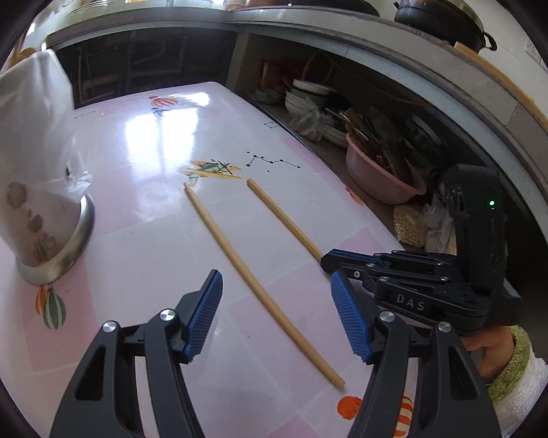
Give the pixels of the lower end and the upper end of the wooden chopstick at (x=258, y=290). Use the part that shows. (x=343, y=386) and (x=184, y=183)
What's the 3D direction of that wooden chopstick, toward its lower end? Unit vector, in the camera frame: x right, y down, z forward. x=0.62, y=0.68, z=-0.39
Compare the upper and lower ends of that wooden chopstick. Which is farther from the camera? Upper
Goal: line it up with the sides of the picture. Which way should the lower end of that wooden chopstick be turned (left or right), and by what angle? Turn it 38° left
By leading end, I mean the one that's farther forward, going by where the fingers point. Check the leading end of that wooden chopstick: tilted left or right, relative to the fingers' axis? Left
